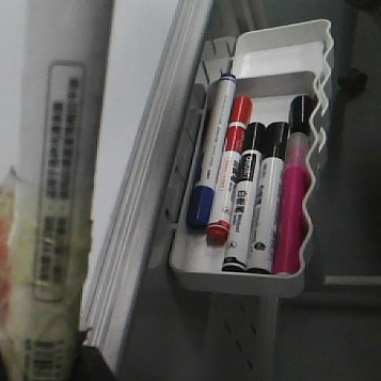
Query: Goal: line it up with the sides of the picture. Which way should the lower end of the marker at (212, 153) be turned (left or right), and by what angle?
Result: Turn it right by 12 deg.
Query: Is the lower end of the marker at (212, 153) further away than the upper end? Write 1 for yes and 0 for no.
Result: 0
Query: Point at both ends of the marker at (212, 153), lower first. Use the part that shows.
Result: (196, 229) and (229, 73)
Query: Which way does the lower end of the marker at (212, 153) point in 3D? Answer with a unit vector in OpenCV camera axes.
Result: x=-0.16, y=0.79, z=-0.60
